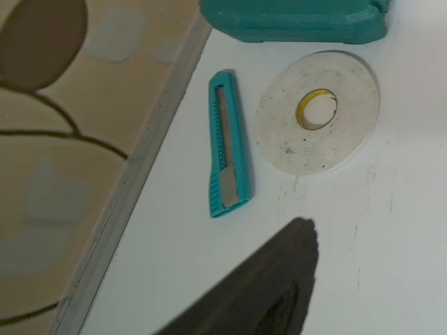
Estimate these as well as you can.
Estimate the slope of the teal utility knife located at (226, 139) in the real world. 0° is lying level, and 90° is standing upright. 1 degree
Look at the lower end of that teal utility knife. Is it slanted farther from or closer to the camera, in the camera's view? closer
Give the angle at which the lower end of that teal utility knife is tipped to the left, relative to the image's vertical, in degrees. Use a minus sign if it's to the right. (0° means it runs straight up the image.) -5
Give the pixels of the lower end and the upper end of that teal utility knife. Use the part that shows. (233, 212) and (220, 70)
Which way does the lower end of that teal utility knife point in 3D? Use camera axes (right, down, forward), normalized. (0.15, 0.90, -0.41)
